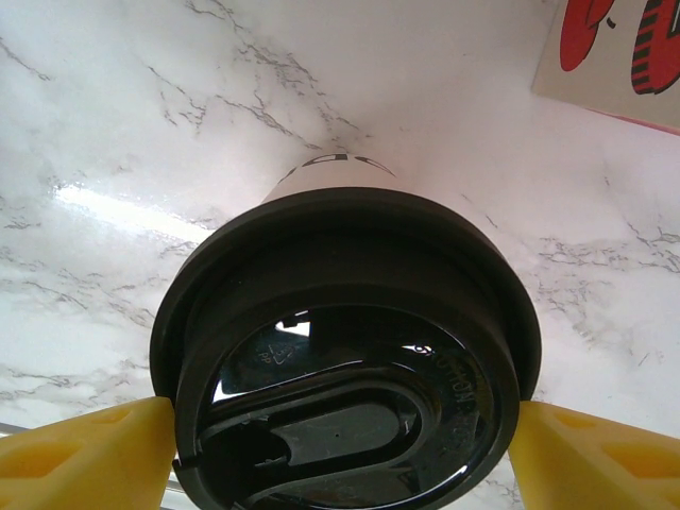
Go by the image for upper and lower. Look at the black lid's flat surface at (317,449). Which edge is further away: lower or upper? lower
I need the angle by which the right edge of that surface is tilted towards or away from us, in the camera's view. 0°
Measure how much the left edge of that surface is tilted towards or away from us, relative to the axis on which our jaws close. towards by 3°
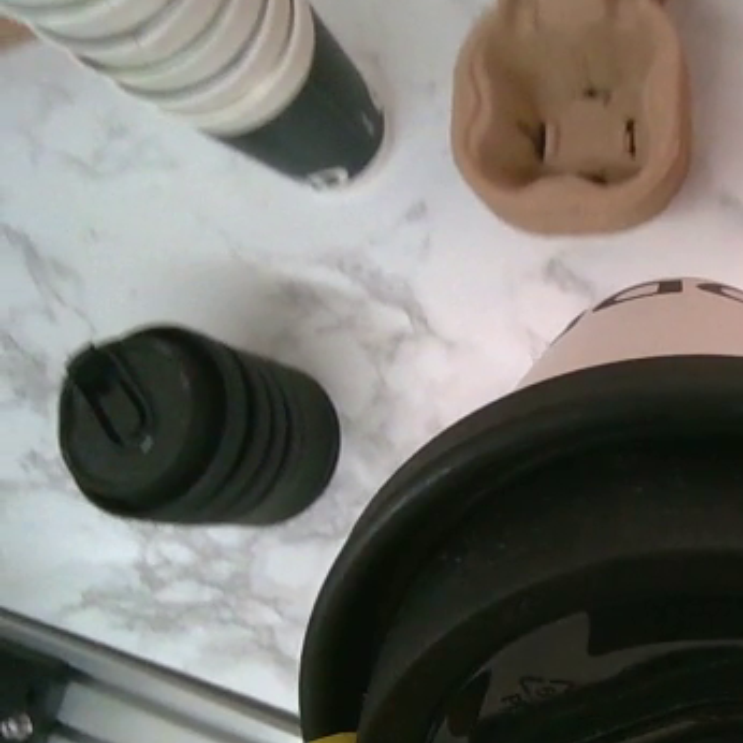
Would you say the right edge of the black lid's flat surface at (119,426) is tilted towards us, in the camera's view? yes
